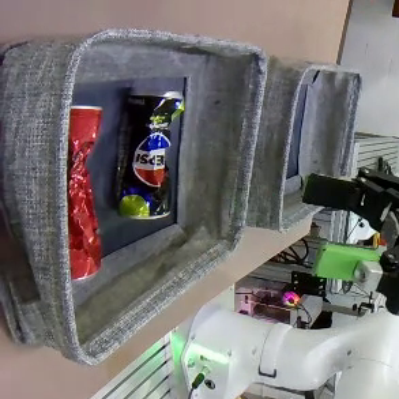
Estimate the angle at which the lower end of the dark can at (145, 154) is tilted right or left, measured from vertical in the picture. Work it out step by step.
Ends: lower (142, 218); upper (151, 91)
Result: 4° left
